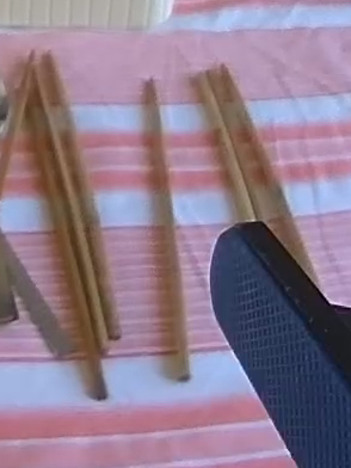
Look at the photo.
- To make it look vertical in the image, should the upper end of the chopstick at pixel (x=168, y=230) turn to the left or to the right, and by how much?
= Turn it to the right by 7 degrees
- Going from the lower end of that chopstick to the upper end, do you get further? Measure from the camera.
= Yes
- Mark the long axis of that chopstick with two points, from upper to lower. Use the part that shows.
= (x=147, y=79) and (x=182, y=381)
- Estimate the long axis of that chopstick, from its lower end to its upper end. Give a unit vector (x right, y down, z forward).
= [-0.11, -0.74, 0.66]
